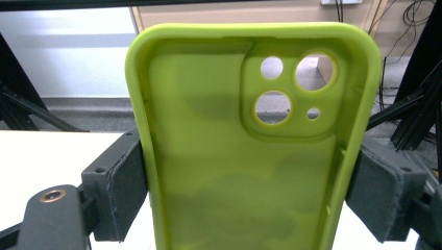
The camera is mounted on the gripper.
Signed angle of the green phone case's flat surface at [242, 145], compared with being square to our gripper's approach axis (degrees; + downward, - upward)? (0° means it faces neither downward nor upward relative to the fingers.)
4
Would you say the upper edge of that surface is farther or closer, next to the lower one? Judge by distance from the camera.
closer
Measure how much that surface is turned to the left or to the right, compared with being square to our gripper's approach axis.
3 degrees left
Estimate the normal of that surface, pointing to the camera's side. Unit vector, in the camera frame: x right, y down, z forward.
(-0.04, 0.37, -0.93)
